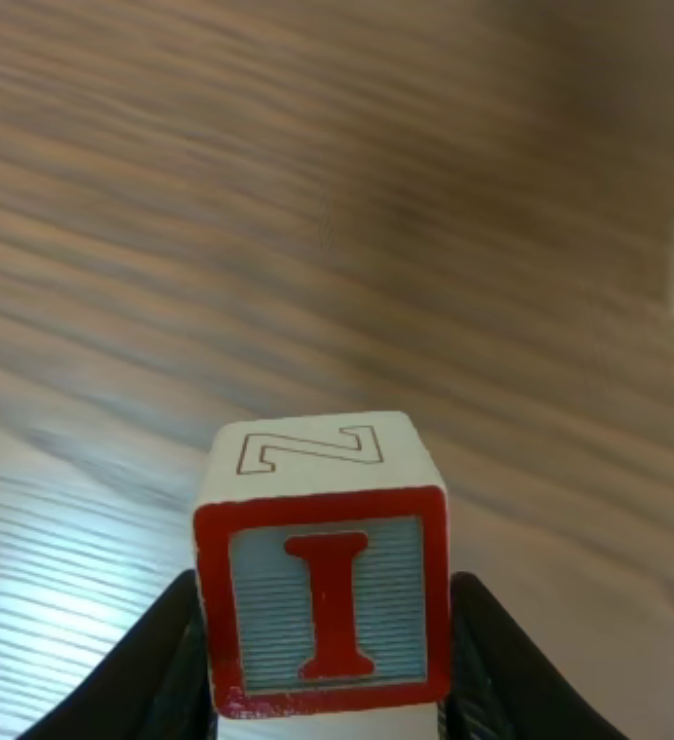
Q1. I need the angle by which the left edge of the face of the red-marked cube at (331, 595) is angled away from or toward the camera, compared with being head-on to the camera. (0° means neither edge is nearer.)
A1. 3° toward

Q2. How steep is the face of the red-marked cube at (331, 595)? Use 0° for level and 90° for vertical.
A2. 5°

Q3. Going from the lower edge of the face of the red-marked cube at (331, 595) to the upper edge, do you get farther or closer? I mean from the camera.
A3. closer

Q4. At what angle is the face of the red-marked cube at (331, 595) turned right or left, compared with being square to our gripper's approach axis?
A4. 2° right

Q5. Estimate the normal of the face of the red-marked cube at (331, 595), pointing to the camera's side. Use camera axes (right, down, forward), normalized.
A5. (0.06, 0.14, -0.99)

